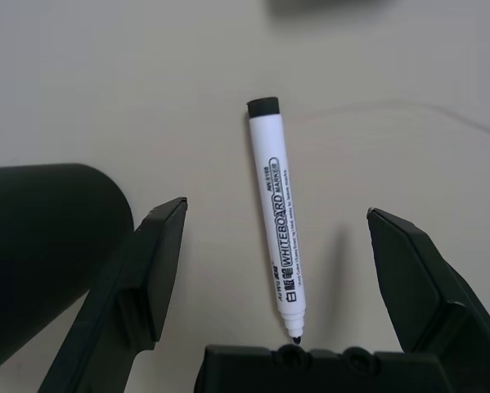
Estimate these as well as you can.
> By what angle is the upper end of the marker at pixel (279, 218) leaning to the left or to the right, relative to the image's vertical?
To the left by 8°
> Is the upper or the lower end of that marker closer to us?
The upper end
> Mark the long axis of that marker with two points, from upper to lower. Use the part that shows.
(262, 98) and (296, 344)
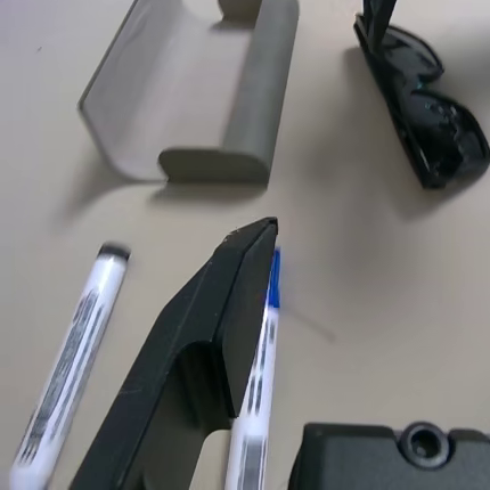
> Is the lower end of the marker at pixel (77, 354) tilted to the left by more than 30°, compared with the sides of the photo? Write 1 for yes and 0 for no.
0
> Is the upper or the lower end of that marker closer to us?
The lower end
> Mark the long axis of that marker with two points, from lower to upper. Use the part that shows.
(24, 489) and (118, 245)
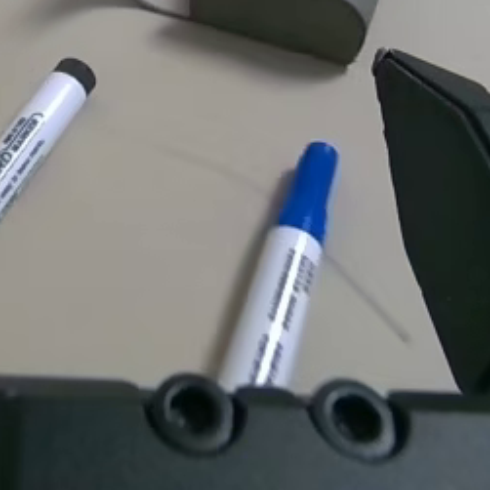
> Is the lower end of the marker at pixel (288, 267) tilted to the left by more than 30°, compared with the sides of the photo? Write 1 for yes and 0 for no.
0
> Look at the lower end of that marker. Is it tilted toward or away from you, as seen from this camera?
Toward me
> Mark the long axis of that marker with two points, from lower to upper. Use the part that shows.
(247, 397) and (326, 144)
